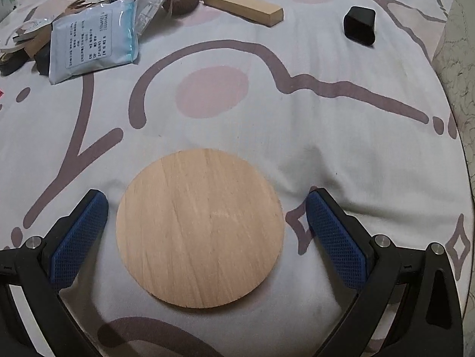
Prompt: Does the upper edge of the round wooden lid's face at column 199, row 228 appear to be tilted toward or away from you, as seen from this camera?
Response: Away.

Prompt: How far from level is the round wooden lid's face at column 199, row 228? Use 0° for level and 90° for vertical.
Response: 1 degree.

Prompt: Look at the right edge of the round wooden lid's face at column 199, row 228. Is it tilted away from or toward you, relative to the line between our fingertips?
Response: Toward.

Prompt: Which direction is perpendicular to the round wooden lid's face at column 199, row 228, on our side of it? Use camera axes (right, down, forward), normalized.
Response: (-0.05, -0.38, -0.93)

